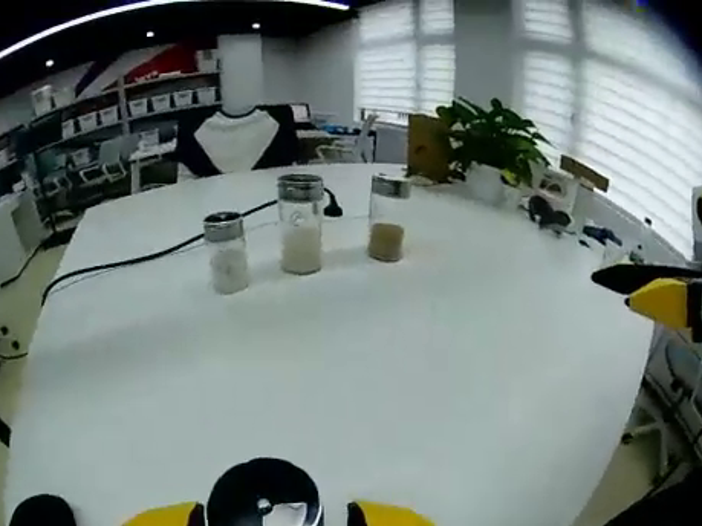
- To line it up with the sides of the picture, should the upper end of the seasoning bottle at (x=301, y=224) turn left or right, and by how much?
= Turn it 3° right
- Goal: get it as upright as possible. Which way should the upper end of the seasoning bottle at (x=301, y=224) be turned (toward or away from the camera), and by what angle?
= 0°
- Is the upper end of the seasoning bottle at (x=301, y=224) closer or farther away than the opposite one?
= Closer
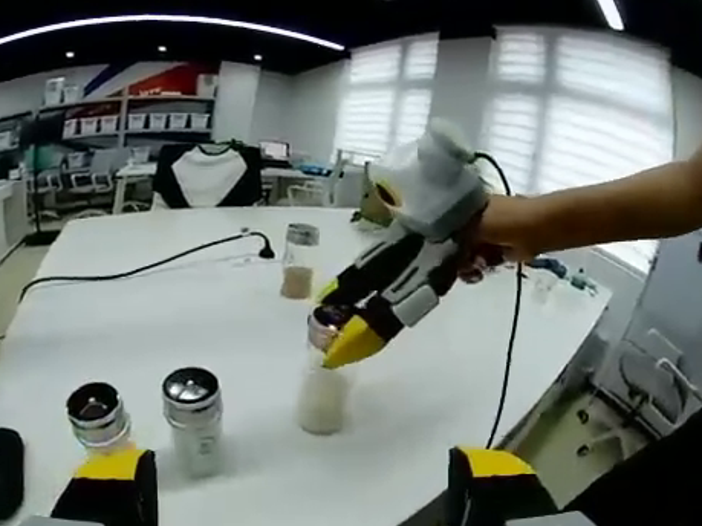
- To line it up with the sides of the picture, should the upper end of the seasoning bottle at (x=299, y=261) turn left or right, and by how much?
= Turn it 8° left
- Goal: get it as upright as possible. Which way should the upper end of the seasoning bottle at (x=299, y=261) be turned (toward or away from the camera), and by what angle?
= 0°
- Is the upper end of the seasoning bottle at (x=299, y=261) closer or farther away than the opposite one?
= Closer
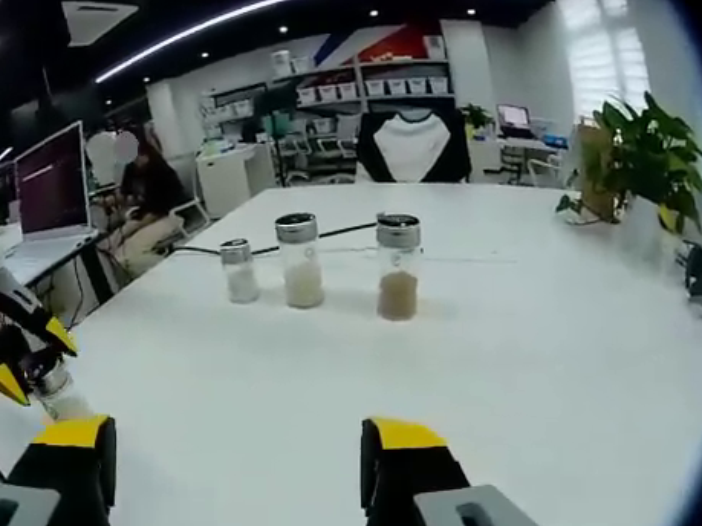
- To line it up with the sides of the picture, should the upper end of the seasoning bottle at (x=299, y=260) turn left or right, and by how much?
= Turn it 7° right
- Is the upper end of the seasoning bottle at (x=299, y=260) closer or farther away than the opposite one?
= Closer
